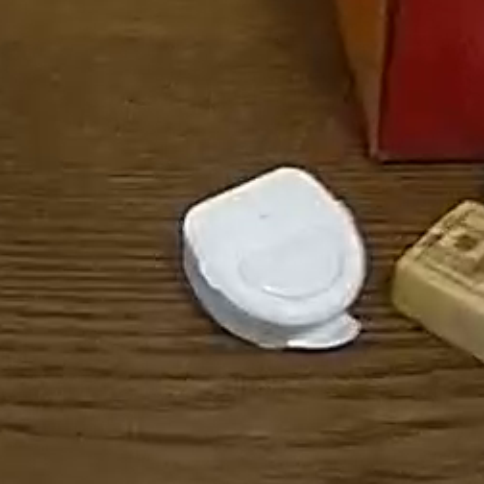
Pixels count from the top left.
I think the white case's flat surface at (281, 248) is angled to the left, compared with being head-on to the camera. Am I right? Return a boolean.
False

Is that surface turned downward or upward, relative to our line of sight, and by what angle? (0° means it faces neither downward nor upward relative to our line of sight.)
Upward by 35 degrees.

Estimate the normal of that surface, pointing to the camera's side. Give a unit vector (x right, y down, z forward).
(0.20, -0.56, -0.80)

